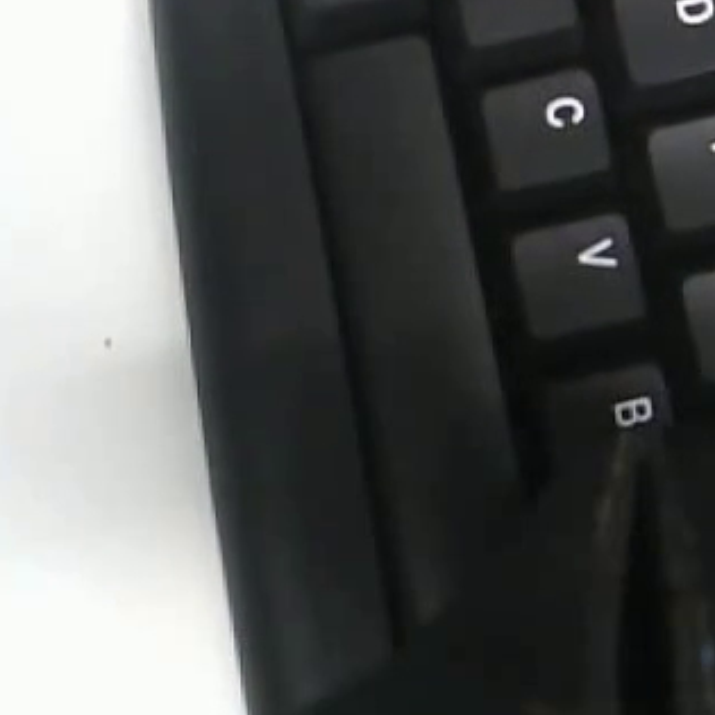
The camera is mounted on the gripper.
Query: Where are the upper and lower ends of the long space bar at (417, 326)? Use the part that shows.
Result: (362, 44) and (472, 612)
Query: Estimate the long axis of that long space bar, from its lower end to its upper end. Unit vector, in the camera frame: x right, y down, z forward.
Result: x=-0.18, y=-0.97, z=0.14
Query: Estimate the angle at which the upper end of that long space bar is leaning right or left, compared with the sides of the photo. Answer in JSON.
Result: {"direction": "left", "degrees": 11}
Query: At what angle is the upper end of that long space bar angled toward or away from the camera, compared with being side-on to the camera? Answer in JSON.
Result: {"direction": "away", "degrees": 10}
